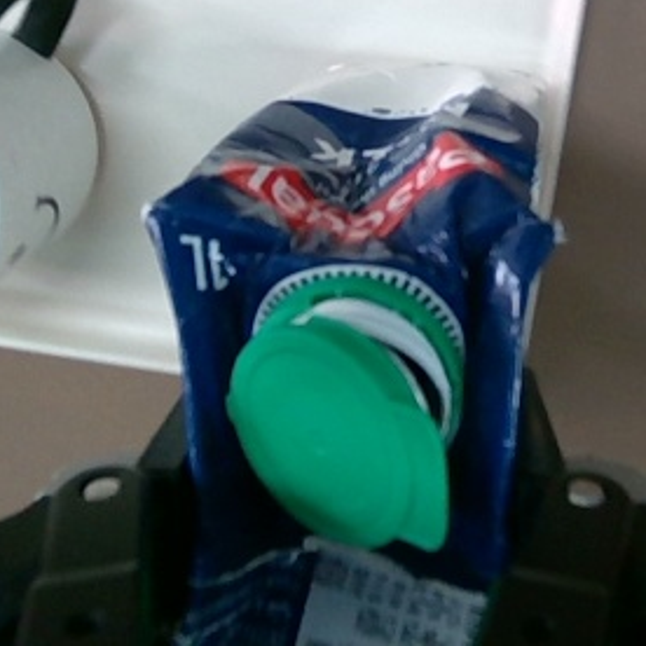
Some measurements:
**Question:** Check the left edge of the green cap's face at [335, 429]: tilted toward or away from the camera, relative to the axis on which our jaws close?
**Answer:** away from the camera

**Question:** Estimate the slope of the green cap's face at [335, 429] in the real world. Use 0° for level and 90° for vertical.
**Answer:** 16 deg

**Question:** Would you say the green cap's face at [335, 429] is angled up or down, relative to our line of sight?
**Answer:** down

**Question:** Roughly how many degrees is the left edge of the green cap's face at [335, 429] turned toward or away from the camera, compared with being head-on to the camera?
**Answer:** 27 deg away from the camera

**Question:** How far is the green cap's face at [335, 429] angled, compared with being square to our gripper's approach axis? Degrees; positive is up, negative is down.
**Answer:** -4

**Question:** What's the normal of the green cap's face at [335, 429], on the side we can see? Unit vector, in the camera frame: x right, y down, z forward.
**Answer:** x=-0.41, y=0.41, z=-0.82

